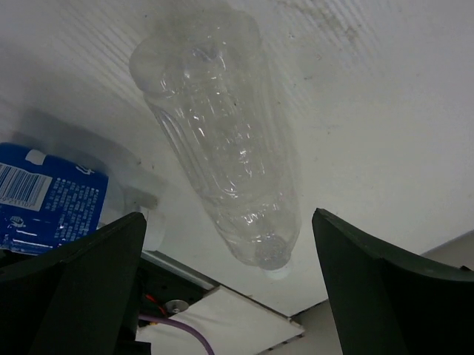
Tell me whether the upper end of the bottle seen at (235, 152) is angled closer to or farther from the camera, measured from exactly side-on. closer
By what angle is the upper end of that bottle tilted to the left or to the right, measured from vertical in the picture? 16° left
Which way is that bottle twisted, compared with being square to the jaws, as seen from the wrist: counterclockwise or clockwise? CCW
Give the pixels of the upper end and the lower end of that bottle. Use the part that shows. (194, 13) and (272, 280)
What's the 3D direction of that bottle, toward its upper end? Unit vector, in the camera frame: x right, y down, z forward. [-0.22, -0.73, -0.64]
